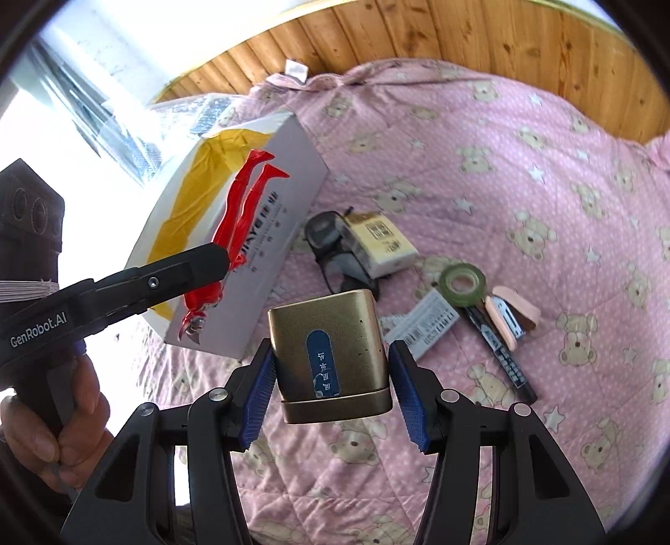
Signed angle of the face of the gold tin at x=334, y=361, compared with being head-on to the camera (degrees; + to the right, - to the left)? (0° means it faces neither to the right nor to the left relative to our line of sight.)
-11

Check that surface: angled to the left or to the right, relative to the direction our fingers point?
left

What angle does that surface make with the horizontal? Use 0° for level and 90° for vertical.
17°

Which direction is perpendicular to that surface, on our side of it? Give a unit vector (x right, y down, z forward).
x=-0.18, y=-0.19, z=-0.96

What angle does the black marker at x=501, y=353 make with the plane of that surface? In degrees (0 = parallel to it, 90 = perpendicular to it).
17°

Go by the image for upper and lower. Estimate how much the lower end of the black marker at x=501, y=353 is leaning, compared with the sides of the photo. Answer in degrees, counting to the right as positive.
33

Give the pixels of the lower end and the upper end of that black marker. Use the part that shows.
x=532, y=403 and x=467, y=304

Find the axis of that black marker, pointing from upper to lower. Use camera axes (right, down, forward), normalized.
x=0.44, y=0.72, z=-0.53

